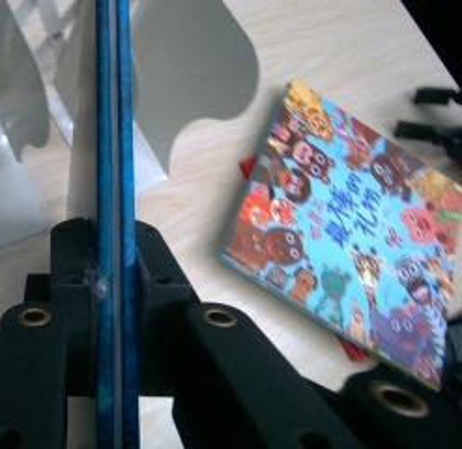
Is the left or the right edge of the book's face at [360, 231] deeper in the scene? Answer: The right edge.
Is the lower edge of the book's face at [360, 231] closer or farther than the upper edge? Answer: Closer.
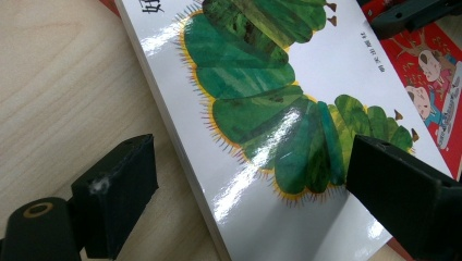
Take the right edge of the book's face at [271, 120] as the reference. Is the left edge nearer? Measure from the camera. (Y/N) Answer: Y
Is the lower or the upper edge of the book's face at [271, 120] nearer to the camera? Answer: The lower edge.
